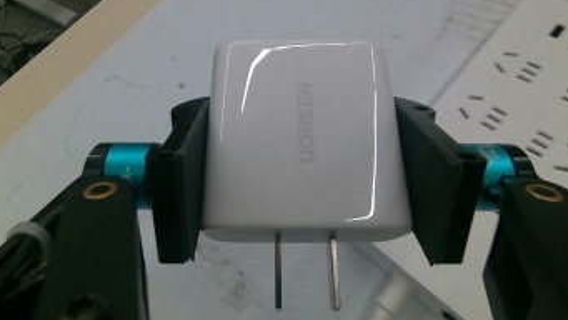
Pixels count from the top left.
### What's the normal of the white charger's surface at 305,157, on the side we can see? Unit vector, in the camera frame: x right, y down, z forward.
x=-0.01, y=-0.27, z=-0.96

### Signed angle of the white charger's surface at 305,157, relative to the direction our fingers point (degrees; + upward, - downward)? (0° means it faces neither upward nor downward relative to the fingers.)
39

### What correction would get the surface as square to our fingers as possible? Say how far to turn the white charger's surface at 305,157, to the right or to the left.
turn it 4° right

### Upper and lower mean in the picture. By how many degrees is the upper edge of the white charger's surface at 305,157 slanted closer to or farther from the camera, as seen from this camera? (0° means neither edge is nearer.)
16° farther

